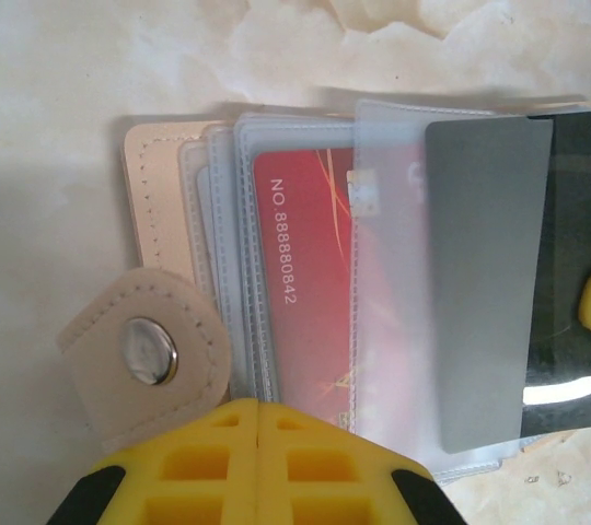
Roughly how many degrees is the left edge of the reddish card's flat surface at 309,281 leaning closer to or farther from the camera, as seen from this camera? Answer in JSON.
{"direction": "closer", "degrees": 27}

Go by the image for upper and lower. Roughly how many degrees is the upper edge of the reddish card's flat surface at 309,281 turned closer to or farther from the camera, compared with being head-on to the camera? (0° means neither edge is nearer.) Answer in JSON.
{"direction": "closer", "degrees": 5}

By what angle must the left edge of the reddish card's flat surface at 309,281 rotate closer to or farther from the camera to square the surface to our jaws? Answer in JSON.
{"turn": "farther", "degrees": 20}

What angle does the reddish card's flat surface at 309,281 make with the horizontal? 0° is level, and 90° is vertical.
4 degrees

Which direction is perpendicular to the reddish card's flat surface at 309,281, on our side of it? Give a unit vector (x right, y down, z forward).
(0.43, 0.03, -0.90)

